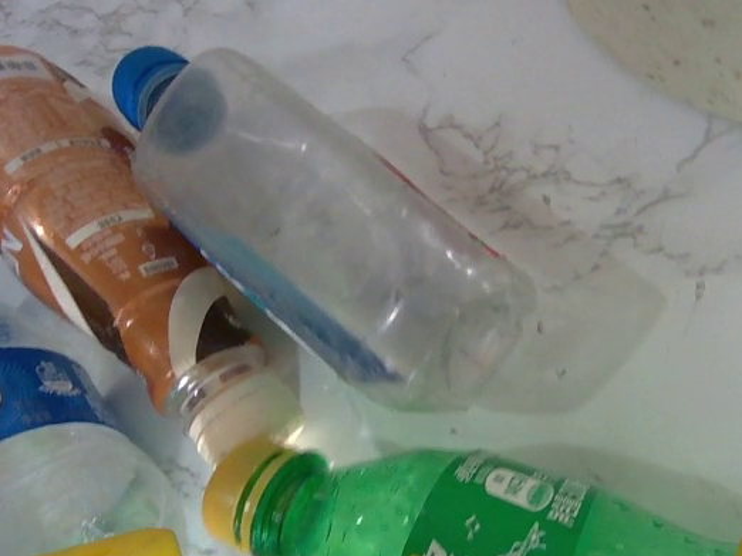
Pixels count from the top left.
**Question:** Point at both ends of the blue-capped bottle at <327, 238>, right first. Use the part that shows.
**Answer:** <485, 387> and <130, 52>

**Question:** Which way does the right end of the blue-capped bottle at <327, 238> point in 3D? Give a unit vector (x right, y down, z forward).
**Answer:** x=0.63, y=0.60, z=-0.49

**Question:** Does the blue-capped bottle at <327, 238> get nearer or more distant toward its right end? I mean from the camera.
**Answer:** Nearer.

